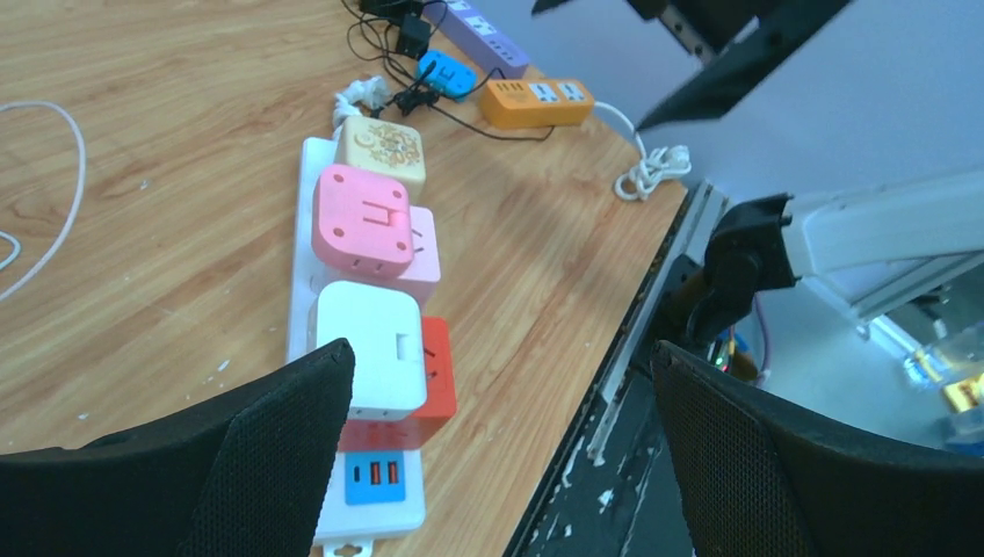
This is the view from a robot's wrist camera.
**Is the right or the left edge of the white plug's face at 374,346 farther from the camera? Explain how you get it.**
Normal (right, down, forward): [0.56, -0.49, -0.66]
Result: right

